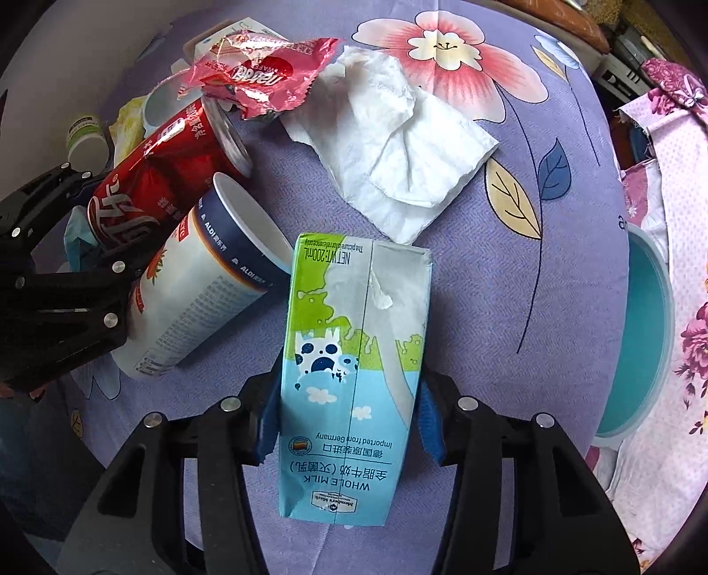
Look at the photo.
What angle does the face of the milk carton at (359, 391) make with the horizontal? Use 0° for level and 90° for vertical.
6 deg
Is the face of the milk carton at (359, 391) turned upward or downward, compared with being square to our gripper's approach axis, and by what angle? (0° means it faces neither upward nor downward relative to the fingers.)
Up by 20 deg
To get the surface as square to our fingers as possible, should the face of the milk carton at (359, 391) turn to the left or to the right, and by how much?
0 deg
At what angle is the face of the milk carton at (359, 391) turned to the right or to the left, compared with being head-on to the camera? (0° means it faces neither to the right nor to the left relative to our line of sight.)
Right by 2 deg
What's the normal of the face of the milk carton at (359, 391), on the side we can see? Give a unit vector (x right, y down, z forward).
[0.02, -0.09, -1.00]
